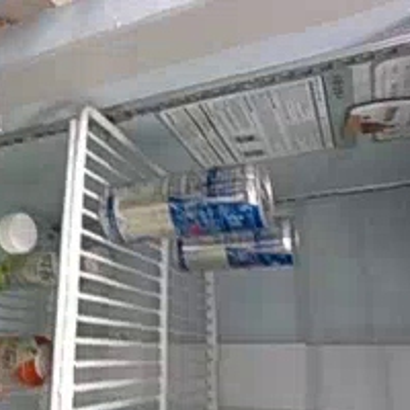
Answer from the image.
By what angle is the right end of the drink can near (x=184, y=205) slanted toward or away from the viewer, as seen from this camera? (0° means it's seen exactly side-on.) 20 deg toward.
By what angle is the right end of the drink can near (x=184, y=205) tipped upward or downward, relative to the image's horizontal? 8 deg up.
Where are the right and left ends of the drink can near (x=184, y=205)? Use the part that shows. (x=271, y=193) and (x=100, y=217)
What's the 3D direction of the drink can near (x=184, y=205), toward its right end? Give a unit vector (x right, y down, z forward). (0.95, -0.13, -0.29)
